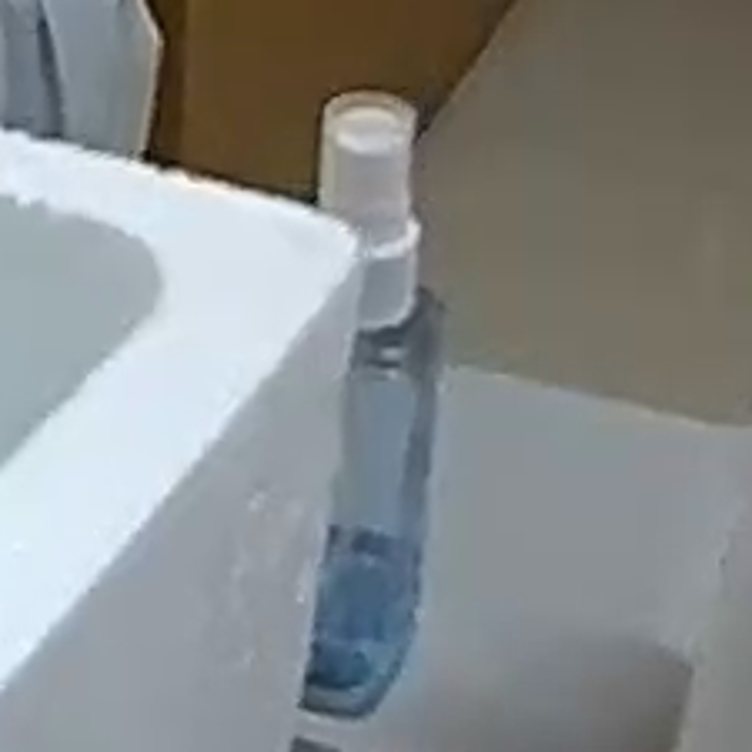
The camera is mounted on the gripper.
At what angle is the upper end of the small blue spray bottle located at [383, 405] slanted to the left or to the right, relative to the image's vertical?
1° to the right
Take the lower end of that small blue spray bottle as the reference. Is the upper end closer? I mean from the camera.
Yes
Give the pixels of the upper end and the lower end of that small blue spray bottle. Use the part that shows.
[383, 95] and [370, 714]
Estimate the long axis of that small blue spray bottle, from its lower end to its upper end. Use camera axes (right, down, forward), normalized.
(0.00, -0.86, -0.51)
